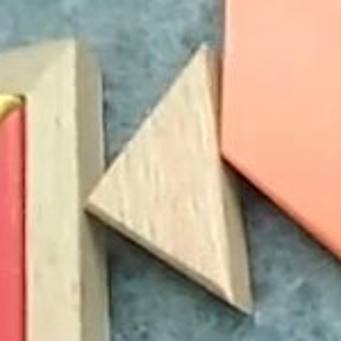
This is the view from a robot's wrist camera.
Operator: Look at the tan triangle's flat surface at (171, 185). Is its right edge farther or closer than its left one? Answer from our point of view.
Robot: closer
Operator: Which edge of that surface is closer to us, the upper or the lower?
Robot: lower
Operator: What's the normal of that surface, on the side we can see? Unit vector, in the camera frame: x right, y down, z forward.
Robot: (-0.46, -0.41, -0.79)
